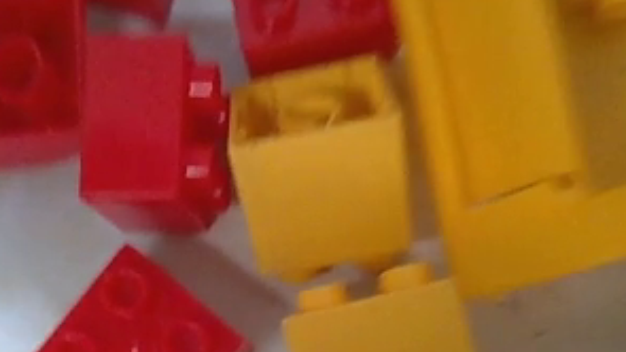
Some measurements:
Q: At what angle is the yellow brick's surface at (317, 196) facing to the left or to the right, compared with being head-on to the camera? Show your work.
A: Normal (right, down, forward): [0.08, 0.42, -0.91]
Result: right by 5°
